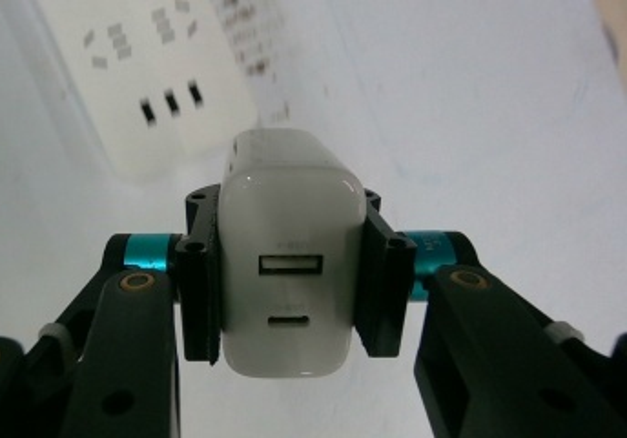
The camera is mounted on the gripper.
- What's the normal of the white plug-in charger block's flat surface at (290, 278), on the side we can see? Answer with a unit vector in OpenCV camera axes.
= (0.19, 0.29, -0.94)
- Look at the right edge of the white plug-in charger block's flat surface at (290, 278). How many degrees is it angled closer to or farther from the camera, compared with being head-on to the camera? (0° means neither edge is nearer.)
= Farther by 9 degrees.
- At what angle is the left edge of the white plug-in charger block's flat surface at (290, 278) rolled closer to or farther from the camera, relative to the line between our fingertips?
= Closer by 1 degree.
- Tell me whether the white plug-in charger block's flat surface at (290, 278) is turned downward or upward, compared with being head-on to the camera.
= Down.
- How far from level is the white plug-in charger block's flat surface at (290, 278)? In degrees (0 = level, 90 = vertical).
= 20 degrees.
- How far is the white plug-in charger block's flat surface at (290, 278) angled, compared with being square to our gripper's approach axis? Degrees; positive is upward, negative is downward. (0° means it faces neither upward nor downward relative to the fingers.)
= 0
